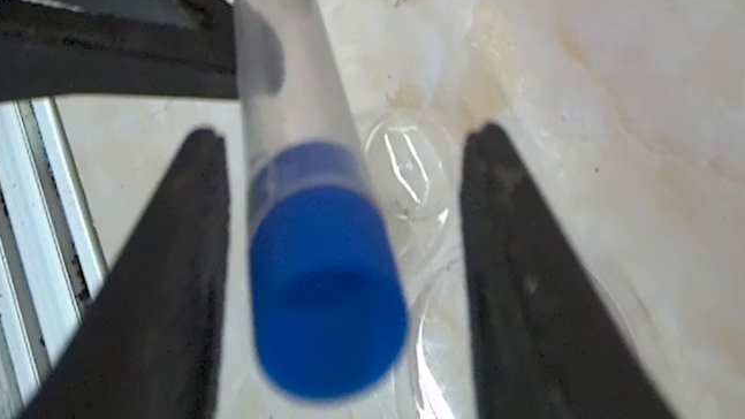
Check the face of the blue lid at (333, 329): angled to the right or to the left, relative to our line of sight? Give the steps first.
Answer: Normal (right, down, forward): x=0.16, y=0.45, z=-0.88
Result: Right.
